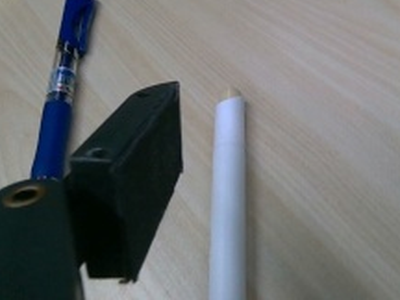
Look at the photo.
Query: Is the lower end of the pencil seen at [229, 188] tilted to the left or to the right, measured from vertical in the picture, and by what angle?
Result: To the left by 1 degree
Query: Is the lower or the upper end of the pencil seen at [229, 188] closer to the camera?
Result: The lower end
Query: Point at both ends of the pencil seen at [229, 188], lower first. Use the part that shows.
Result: [227, 299] and [231, 89]
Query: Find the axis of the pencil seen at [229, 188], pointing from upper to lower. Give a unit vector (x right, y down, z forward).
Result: x=-0.05, y=0.90, z=-0.43
